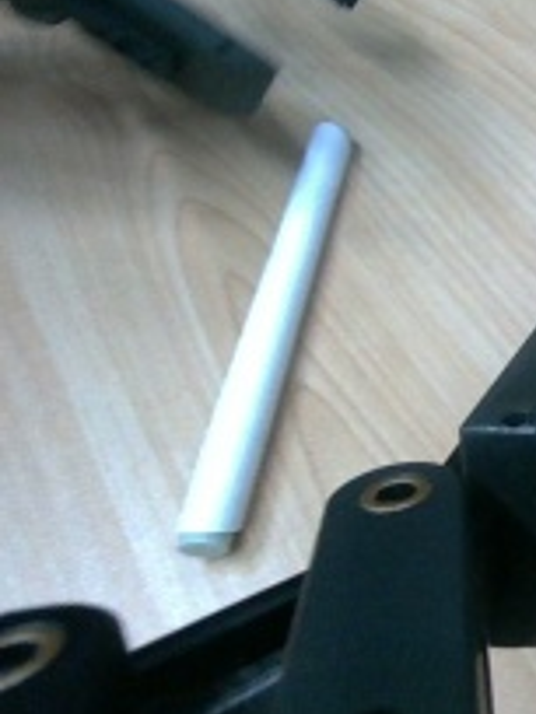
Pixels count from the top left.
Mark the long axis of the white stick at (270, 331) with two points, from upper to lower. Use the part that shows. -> (336, 125) and (198, 555)
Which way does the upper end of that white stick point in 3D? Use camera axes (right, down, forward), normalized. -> x=0.22, y=-0.83, z=0.51
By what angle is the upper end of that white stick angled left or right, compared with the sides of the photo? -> right by 18 degrees
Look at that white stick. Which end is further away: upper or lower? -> the upper end
